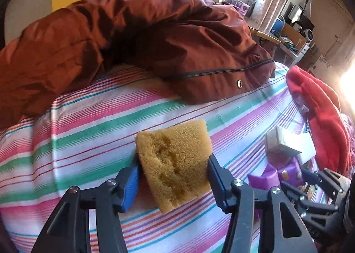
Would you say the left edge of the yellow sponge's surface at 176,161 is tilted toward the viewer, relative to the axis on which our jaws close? Yes.
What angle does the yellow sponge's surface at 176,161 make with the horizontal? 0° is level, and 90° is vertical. 13 deg.
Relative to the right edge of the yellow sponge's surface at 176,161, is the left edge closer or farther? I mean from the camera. Closer.
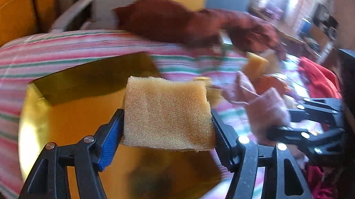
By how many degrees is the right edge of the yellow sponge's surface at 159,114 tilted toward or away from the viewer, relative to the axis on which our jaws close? 6 deg away.
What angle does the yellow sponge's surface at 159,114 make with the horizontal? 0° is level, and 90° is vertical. 9 deg.
